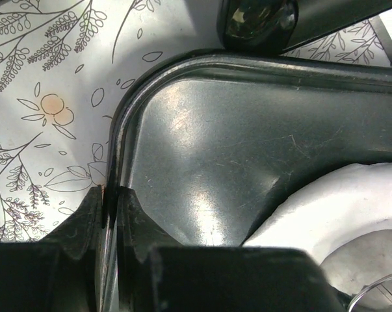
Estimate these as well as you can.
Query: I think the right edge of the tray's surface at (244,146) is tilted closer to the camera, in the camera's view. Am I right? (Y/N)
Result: N
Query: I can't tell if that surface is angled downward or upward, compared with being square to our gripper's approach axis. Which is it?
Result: upward
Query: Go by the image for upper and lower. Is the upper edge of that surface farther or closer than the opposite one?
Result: closer
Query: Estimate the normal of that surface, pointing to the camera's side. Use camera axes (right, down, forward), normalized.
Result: [0.32, 0.49, -0.81]
